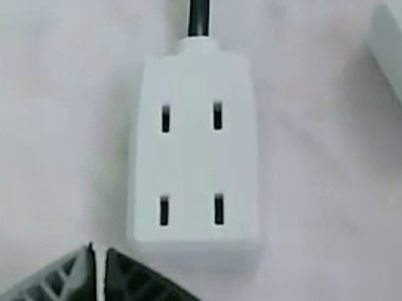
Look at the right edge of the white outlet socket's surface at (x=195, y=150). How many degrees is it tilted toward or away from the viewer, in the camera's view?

7 degrees toward

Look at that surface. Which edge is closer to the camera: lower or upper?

lower

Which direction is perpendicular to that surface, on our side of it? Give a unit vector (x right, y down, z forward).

x=-0.11, y=-0.37, z=-0.92

